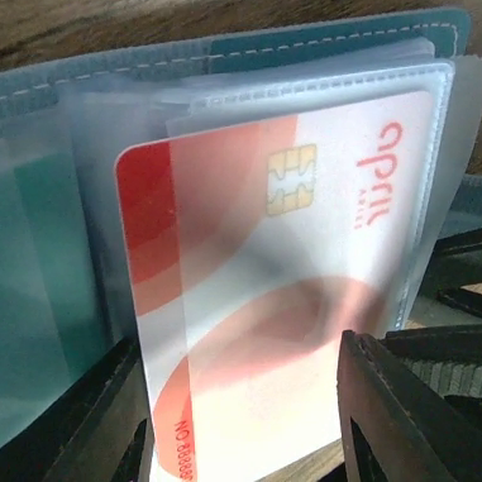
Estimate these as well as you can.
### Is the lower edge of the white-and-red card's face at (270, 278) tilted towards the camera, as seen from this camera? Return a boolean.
false

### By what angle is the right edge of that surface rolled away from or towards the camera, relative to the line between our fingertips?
away by 26 degrees

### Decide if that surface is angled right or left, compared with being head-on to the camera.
right

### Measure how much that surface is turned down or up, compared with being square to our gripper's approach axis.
down by 5 degrees

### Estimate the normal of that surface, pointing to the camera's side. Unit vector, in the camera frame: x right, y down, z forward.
[0.43, 0.53, -0.73]

